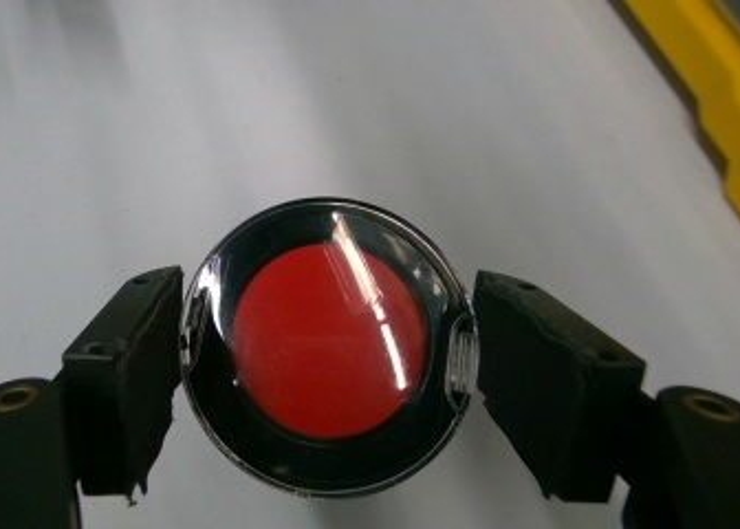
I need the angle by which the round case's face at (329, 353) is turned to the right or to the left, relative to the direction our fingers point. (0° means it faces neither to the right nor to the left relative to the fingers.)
Left by 1°
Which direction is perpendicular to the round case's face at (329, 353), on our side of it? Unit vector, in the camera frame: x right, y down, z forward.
(0.17, -0.26, -0.95)
